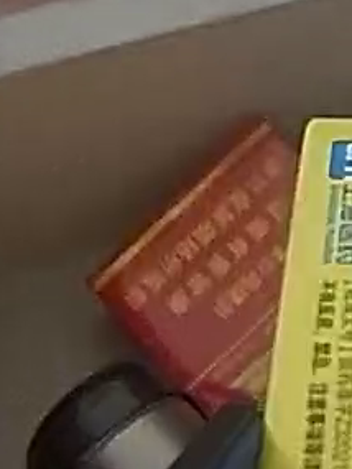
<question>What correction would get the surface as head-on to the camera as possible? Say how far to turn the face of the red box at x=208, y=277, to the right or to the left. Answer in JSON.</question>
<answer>{"turn": "right", "degrees": 3}</answer>
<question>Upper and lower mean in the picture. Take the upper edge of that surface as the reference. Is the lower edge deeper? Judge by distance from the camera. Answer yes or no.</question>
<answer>no</answer>
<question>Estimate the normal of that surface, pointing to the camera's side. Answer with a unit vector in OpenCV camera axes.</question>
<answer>(-0.08, -0.39, -0.92)</answer>
